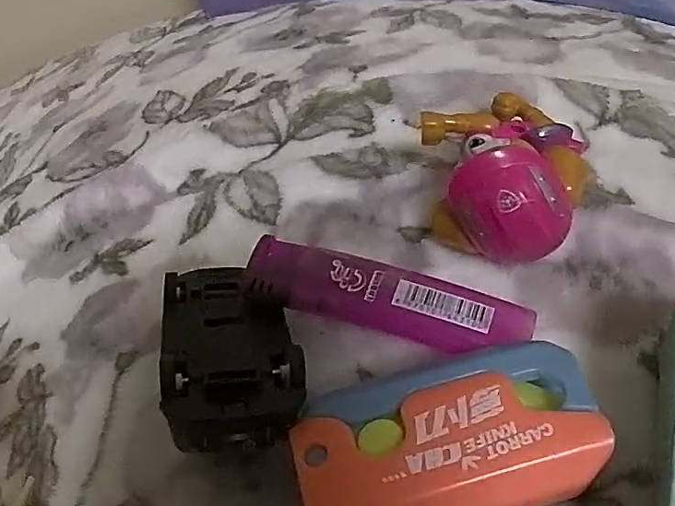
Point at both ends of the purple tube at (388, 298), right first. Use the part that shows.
(528, 342) and (246, 263)
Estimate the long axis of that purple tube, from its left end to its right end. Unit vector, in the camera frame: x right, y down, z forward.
x=0.94, y=0.26, z=-0.22
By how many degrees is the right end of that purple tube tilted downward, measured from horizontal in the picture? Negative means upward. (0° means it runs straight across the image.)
16
